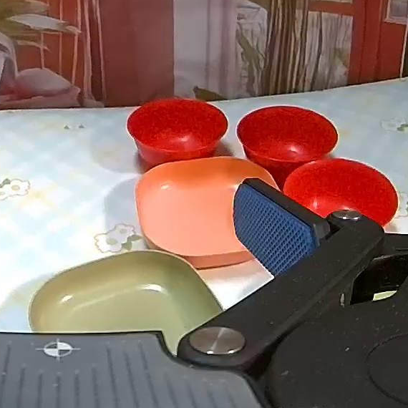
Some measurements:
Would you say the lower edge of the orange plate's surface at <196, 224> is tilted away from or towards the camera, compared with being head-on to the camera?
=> Towards.
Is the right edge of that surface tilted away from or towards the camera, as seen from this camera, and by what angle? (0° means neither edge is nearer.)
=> Away by 8°.
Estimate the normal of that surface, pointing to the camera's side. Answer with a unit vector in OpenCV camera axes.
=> [0.10, -0.74, -0.67]
